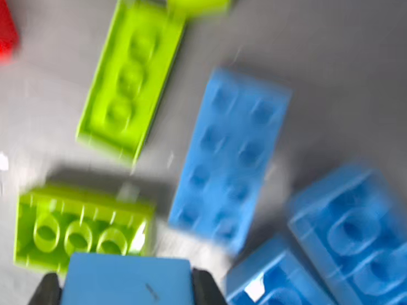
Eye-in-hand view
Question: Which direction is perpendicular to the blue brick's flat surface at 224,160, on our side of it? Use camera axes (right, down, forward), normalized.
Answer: x=-0.02, y=0.25, z=-0.97

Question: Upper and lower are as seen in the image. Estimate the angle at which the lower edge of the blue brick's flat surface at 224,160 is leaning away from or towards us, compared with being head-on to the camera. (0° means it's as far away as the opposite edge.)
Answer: 16 deg away.

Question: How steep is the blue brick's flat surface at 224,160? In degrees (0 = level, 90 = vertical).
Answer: 4 deg.

